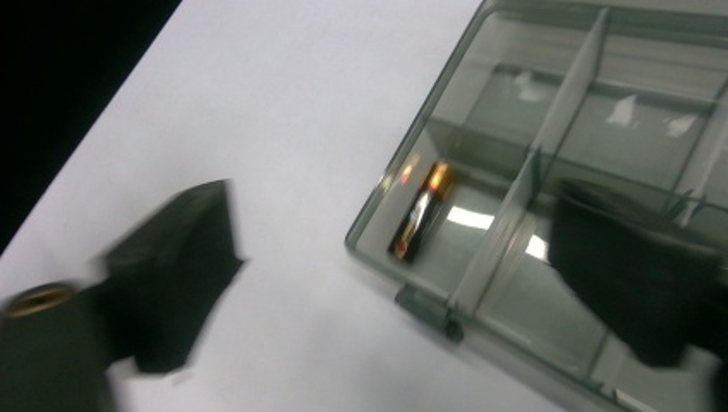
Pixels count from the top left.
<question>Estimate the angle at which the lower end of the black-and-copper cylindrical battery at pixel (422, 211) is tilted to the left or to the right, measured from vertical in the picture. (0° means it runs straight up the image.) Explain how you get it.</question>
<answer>Ends: lower (398, 258); upper (447, 163)
Result: 27 deg to the left.</answer>
